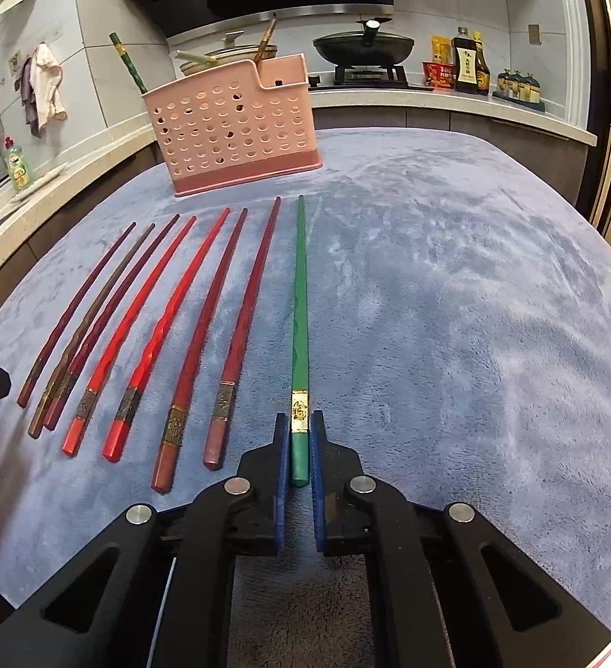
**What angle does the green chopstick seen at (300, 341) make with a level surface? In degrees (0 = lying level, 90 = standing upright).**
0 deg

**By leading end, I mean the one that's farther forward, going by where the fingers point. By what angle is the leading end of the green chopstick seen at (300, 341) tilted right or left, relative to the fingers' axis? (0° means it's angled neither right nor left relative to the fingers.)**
0 deg

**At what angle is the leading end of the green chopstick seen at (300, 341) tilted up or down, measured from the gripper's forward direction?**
up by 34 deg

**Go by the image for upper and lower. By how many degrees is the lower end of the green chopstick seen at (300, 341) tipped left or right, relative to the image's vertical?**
0 deg

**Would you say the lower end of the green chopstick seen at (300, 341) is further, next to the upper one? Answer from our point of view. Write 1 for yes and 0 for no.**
0

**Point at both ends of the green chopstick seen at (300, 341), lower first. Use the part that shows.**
(299, 487) and (301, 196)

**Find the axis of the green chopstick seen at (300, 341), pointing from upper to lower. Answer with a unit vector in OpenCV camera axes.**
[0.01, 0.73, -0.68]

